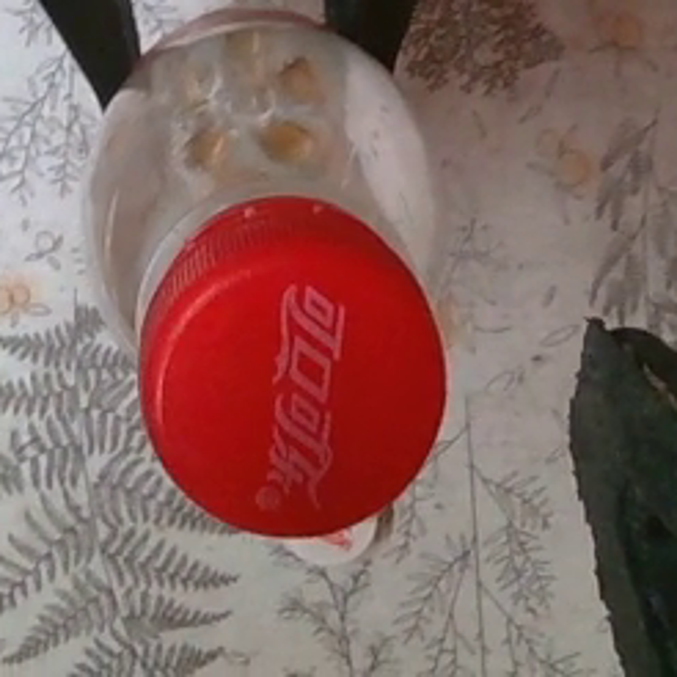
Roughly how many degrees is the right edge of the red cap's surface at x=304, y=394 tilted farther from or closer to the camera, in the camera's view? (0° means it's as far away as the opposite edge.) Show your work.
Normal (right, down, forward): [0.11, 0.34, -0.94]
Result: farther by 5 degrees
